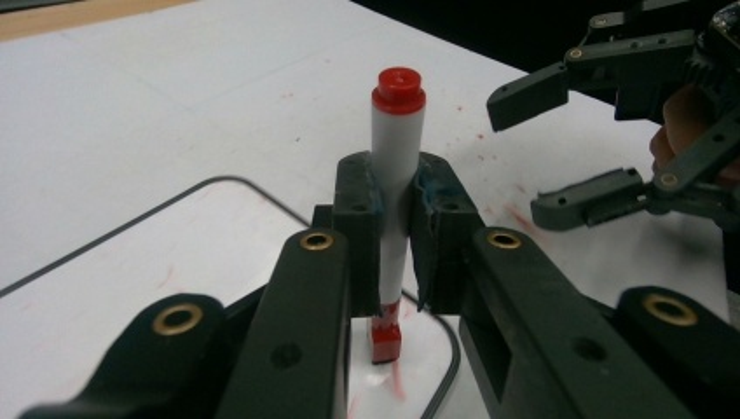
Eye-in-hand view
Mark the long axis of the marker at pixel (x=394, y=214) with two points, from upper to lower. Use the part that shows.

(x=401, y=67) and (x=387, y=363)

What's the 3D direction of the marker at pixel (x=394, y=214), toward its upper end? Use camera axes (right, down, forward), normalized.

(0.00, -0.83, -0.56)

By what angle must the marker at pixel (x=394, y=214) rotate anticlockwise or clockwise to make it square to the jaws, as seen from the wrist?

0°

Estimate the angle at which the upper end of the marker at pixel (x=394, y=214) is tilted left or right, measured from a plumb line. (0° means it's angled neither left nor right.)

12° left

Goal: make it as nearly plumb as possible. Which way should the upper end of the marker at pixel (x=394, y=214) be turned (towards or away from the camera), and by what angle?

Turn it 9° towards the camera

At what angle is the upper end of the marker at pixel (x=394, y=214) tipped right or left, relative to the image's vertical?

3° right

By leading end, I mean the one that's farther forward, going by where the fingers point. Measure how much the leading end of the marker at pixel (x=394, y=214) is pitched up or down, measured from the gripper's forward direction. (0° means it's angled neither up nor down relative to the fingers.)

74° down

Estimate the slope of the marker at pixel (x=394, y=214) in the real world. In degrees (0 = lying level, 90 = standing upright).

75°

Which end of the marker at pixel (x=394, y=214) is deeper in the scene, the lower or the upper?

Lower

